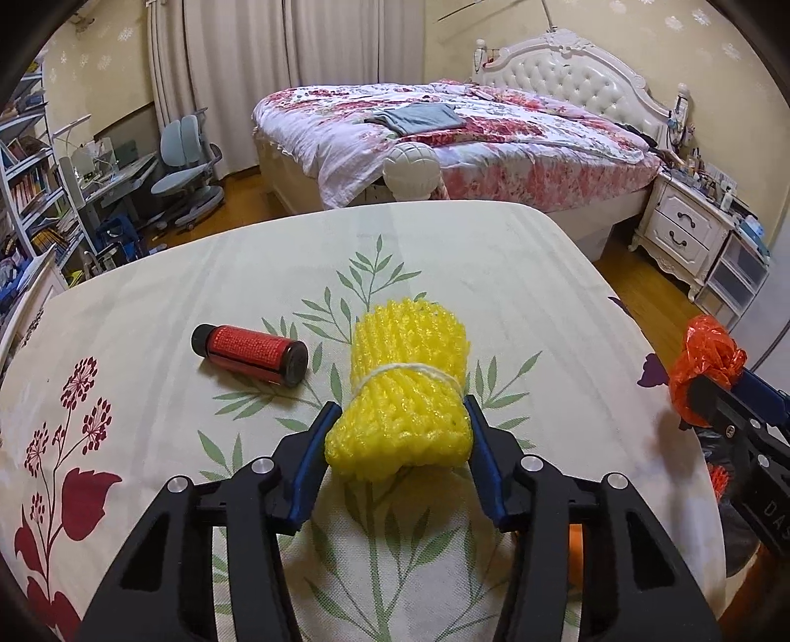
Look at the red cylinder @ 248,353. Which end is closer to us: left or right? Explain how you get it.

Ends: left 192,334; right 306,370
Axis, right to left (right, down, forward): (-0.96, -0.19, 0.19)
Result: The right end.

